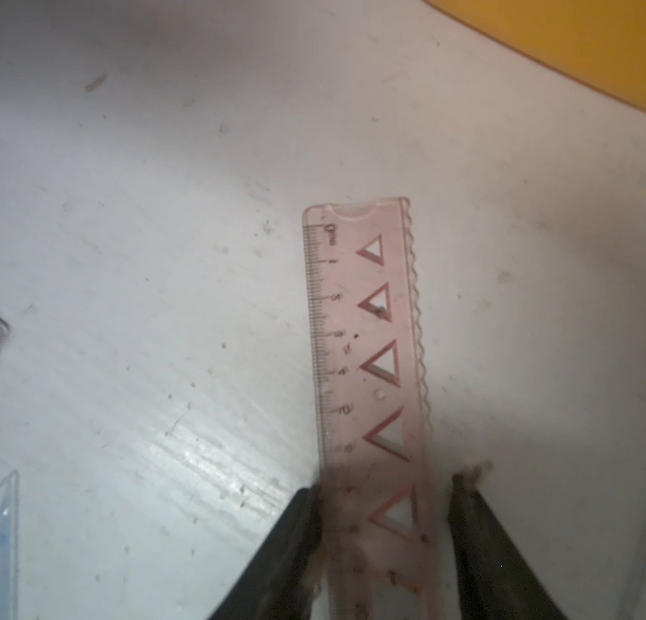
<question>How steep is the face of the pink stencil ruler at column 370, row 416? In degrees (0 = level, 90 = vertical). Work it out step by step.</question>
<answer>Normal (right, down, forward): (-0.15, -0.06, -0.99)
Up: (-0.15, -0.04, -0.99)
Result: 1°</answer>
